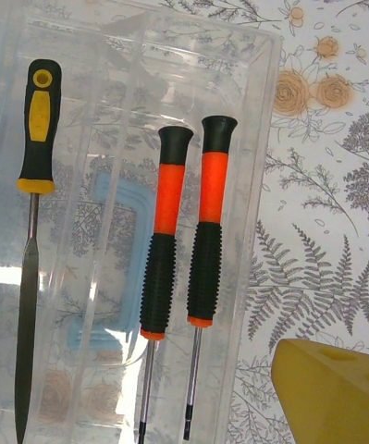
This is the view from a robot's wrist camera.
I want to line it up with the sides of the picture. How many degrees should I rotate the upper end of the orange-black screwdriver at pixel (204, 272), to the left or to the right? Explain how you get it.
Ends: upper (220, 116); lower (186, 440)
Result: turn it 6° to the left

